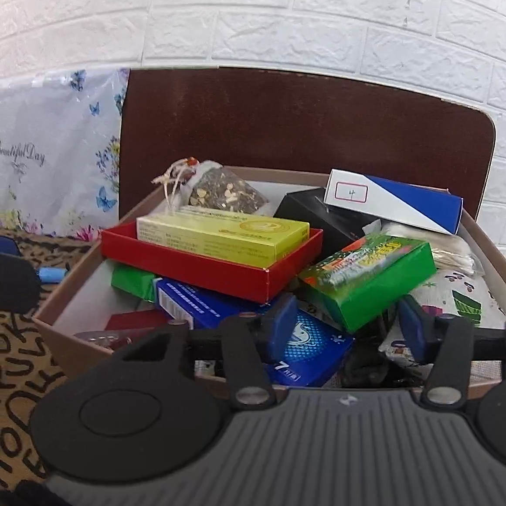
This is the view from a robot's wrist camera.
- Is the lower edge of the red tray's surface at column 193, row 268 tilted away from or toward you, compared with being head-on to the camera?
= away
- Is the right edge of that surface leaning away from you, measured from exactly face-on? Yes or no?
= no
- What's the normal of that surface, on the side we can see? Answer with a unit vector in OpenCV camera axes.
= x=-0.46, y=0.23, z=-0.86
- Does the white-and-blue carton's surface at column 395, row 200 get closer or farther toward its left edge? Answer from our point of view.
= farther
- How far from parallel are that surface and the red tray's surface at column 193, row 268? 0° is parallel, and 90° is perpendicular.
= 14°
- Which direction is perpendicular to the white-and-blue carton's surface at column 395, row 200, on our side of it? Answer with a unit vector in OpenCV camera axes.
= x=-0.56, y=0.02, z=-0.83
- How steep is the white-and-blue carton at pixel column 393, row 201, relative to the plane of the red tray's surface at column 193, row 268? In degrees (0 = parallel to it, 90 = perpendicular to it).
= 9°
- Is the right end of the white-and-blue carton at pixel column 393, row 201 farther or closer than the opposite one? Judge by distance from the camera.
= closer
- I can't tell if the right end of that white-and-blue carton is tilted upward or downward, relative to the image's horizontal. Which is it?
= down
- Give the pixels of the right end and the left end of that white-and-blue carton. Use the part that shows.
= column 460, row 219 and column 326, row 184
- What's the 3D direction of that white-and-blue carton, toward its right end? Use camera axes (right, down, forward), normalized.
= x=0.79, y=0.30, z=-0.53
